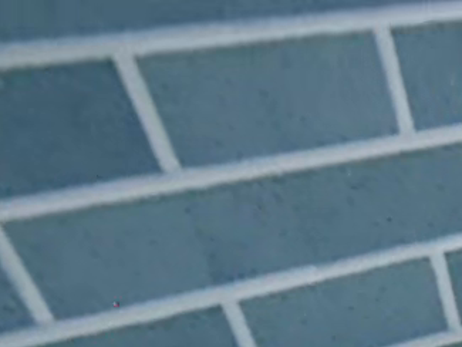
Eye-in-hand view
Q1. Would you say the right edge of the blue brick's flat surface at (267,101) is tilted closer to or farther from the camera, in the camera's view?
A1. farther from the camera

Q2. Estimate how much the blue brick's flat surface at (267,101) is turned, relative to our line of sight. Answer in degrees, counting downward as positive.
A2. 21

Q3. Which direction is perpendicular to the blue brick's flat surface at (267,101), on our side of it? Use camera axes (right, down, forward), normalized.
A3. (0.37, 0.36, -0.86)

